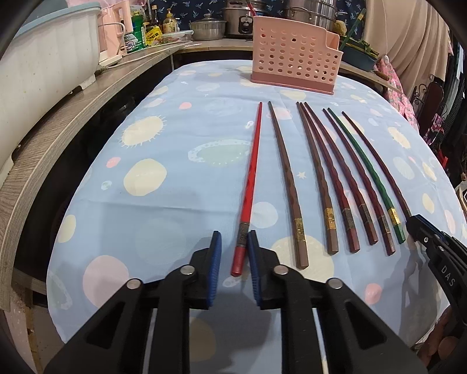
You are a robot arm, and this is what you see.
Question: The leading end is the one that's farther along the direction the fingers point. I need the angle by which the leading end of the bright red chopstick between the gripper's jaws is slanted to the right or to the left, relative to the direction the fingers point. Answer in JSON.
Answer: {"direction": "right", "degrees": 12}

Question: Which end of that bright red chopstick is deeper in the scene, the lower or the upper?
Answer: Upper.

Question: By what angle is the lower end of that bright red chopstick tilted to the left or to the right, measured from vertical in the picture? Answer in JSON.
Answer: {"direction": "left", "degrees": 8}

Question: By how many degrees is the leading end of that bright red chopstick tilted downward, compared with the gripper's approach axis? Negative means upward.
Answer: -37

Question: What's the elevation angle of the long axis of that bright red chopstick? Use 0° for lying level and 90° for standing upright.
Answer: 1 degree.

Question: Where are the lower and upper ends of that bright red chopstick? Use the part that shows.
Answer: (235, 276) and (260, 102)

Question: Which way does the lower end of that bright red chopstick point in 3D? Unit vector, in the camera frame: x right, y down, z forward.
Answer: x=-0.17, y=0.77, z=-0.61

